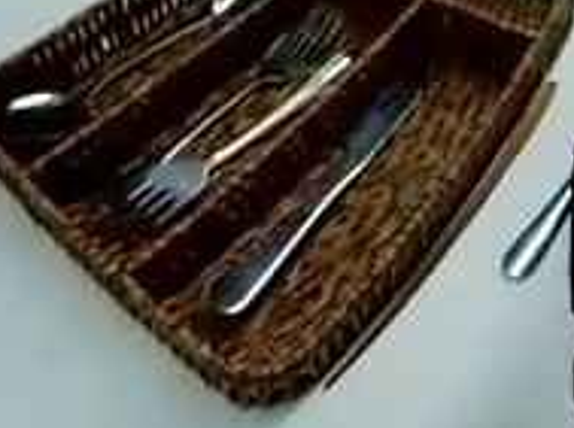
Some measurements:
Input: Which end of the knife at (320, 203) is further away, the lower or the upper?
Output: The upper end
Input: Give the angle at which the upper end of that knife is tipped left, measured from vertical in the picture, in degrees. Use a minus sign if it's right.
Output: -39
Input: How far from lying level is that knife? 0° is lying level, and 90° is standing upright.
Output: 2°
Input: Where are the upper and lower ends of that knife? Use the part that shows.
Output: (410, 85) and (222, 315)
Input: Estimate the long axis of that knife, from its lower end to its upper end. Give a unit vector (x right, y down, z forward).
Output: (0.56, -0.68, 0.46)
